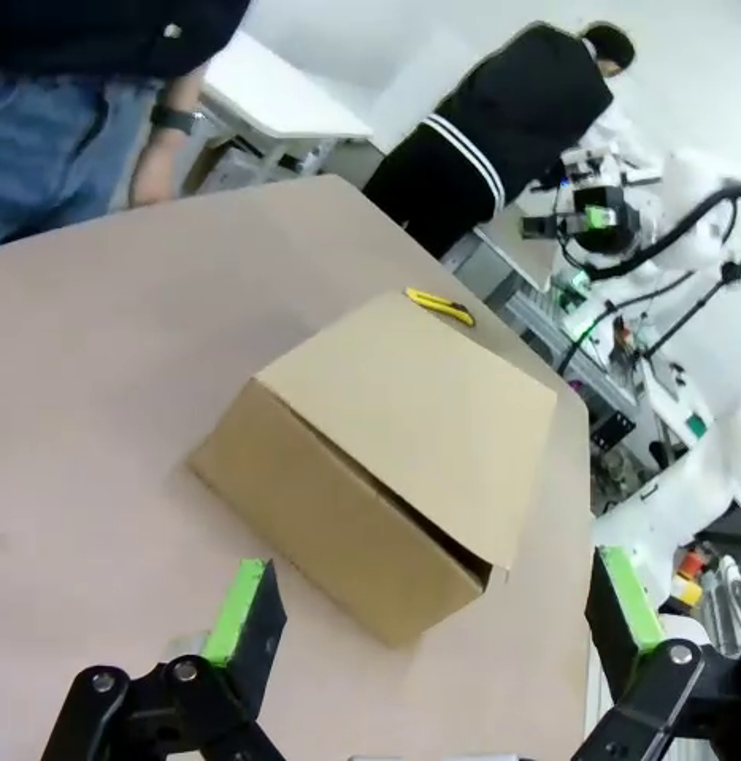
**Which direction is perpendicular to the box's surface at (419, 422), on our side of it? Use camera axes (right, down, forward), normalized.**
(0.52, -0.70, -0.49)

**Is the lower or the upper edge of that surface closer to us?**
lower

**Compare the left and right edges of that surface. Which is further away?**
right

